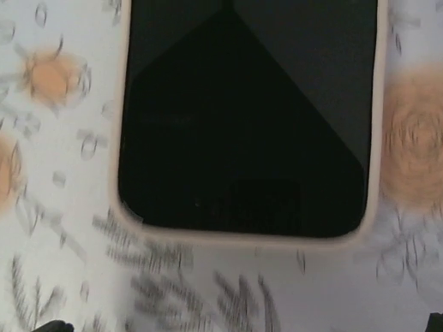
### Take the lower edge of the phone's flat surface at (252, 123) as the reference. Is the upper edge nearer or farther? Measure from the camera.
farther

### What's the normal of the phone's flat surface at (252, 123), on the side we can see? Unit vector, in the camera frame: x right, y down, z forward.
(-0.09, -0.15, -0.99)

